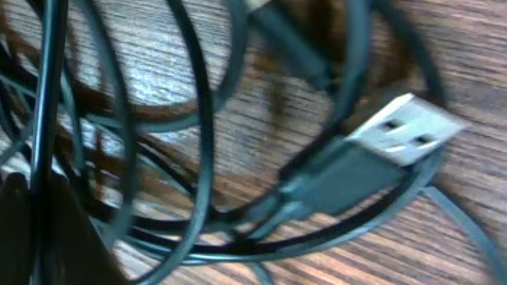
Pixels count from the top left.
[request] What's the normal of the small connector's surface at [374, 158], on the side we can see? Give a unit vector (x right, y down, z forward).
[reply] [0.02, 0.66, -0.75]
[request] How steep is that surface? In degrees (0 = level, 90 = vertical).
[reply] 21 deg
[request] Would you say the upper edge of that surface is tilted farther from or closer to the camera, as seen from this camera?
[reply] closer
